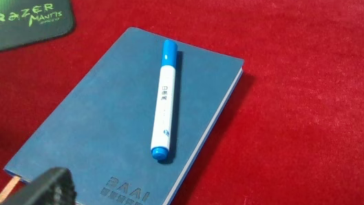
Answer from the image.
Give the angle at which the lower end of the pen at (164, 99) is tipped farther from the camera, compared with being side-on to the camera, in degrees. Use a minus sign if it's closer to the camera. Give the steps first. Ends: lower (158, 159); upper (171, 40)
Axis, upper to lower (right, down, forward): [-0.06, 0.78, -0.62]
Result: -39
